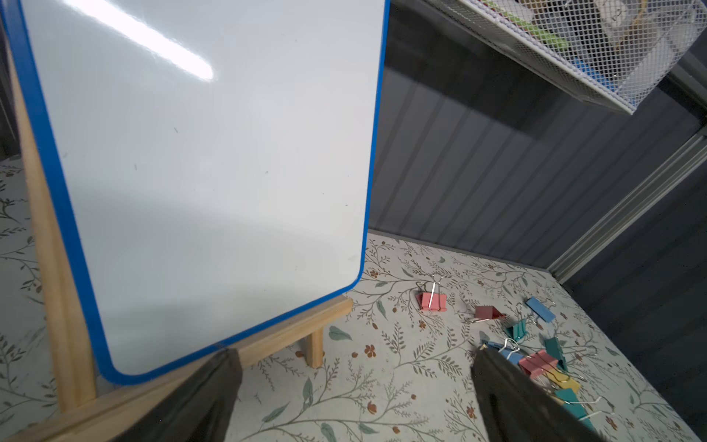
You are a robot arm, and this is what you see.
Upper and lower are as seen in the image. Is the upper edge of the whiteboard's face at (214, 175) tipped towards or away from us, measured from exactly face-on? towards
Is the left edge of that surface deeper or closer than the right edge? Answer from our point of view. closer
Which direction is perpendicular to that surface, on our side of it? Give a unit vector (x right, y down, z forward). (0.67, 0.28, -0.69)
